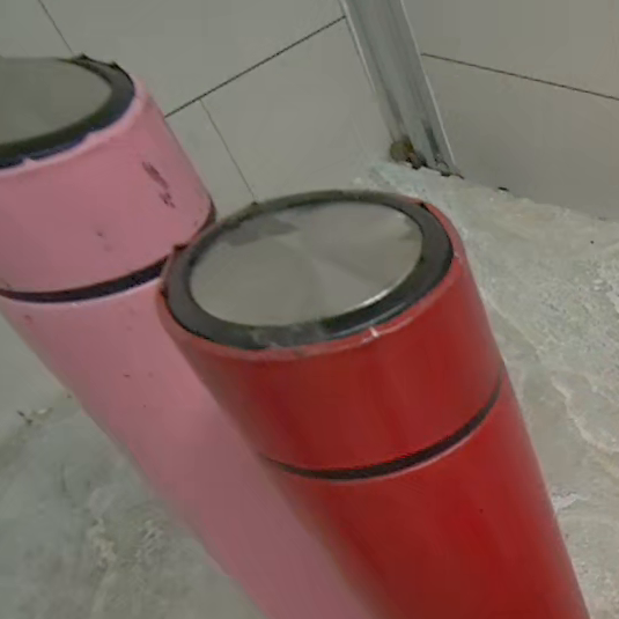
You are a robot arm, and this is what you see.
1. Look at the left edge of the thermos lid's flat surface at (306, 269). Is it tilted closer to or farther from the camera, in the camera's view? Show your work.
Normal (right, down, forward): (-0.35, -0.81, -0.47)
Result: farther from the camera
